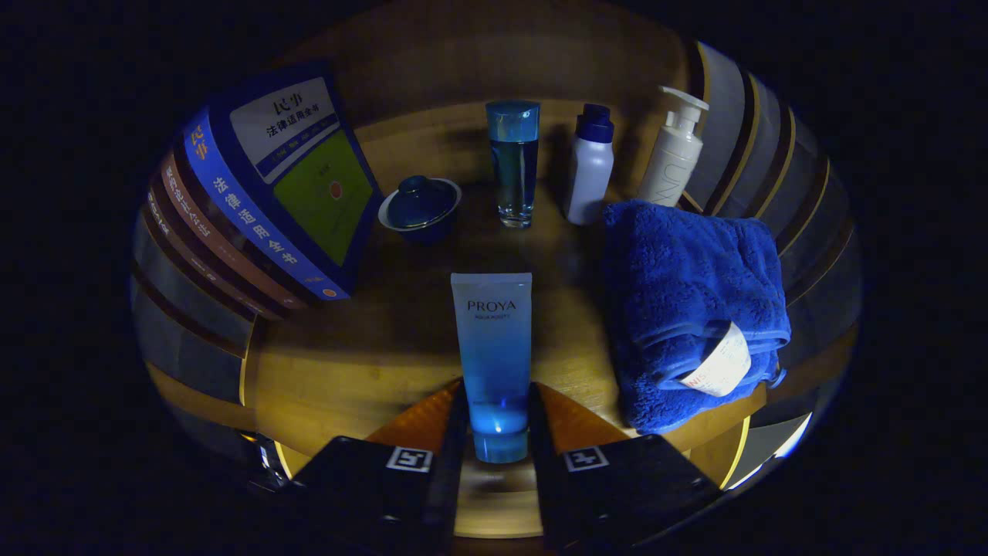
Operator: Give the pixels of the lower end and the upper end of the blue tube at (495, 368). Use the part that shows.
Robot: (498, 463) and (492, 271)
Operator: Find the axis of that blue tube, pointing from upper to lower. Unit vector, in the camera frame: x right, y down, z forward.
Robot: [0.02, 0.99, 0.10]
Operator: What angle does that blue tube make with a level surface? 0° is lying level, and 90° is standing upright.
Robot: 36°
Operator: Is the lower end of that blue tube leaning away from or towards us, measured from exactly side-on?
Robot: Away from us
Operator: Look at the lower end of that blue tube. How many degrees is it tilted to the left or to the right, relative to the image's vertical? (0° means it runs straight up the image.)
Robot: 2° to the right
